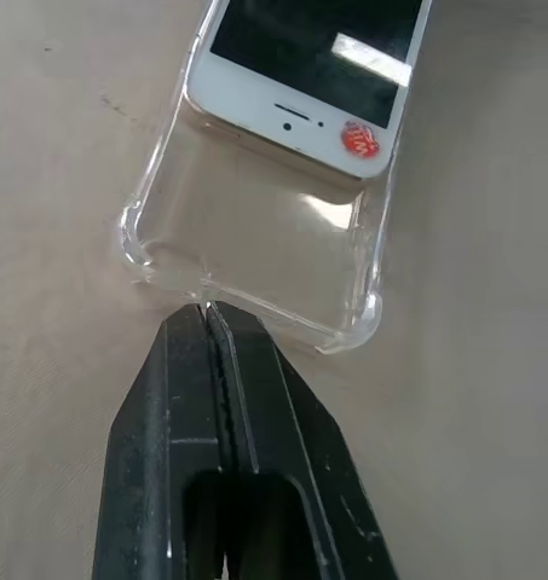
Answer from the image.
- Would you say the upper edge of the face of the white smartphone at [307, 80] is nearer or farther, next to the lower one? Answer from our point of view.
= Farther.
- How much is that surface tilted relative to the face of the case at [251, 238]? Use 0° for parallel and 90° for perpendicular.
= 3°.
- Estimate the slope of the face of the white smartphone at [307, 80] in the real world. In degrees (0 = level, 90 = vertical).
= 4°.
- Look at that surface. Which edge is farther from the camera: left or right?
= Right.
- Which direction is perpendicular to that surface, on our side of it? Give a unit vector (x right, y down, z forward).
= [0.35, -0.27, -0.90]
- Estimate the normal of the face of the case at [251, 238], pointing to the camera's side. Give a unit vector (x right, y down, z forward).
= [0.37, -0.30, -0.88]
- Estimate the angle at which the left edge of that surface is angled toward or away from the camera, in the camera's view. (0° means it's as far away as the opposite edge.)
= 21° toward.
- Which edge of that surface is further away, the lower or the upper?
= Upper.
